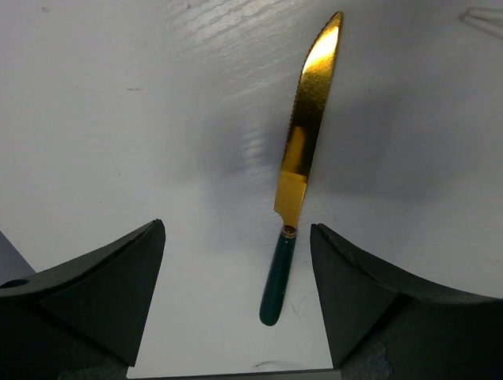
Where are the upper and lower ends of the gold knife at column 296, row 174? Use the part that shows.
column 325, row 10 and column 269, row 325

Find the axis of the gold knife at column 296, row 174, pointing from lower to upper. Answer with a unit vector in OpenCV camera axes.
x=0.09, y=-0.87, z=-0.48

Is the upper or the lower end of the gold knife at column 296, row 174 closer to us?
upper

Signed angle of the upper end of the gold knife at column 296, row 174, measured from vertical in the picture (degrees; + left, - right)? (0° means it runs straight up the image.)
-10

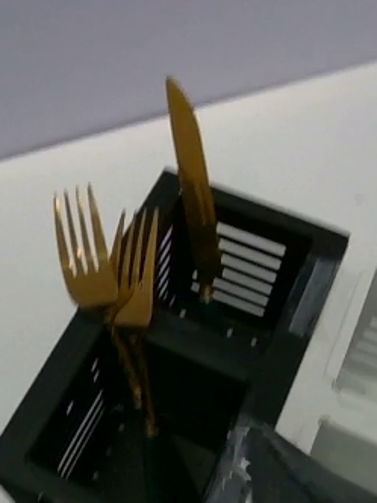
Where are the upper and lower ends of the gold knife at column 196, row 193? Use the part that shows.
column 175, row 76 and column 216, row 301

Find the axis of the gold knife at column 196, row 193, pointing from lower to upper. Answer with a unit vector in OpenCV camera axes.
x=-0.19, y=-0.95, z=-0.24

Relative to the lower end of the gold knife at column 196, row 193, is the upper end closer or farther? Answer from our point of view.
closer

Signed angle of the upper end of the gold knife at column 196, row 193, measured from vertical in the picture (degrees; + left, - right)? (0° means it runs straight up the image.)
10

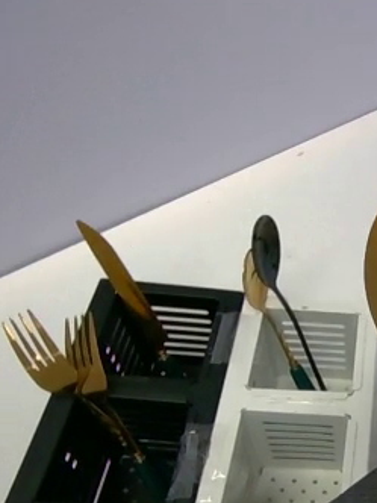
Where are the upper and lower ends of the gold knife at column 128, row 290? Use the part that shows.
column 81, row 219 and column 171, row 356

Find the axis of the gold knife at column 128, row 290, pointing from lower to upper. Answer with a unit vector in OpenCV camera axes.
x=-0.44, y=-0.87, z=-0.23

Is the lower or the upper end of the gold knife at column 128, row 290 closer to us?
upper

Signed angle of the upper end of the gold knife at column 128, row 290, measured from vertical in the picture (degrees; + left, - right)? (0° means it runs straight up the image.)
33

